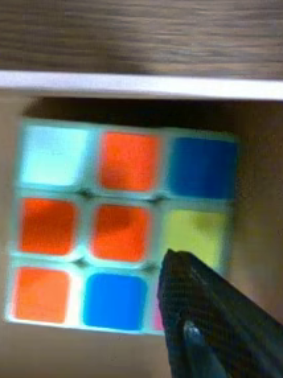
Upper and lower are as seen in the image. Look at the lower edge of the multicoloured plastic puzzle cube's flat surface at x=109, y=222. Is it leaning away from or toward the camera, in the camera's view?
Away from the camera.
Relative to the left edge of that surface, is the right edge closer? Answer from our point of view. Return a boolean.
False
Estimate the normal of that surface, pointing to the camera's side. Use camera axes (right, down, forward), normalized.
x=0.29, y=0.20, z=-0.94
